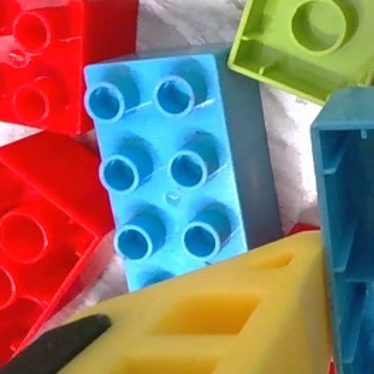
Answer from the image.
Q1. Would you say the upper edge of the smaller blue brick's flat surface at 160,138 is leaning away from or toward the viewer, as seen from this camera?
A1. Toward the viewer

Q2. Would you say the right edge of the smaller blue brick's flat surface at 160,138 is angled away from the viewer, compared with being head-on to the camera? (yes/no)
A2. No

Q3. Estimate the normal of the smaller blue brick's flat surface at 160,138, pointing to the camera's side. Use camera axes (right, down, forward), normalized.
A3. [-0.46, 0.36, -0.81]

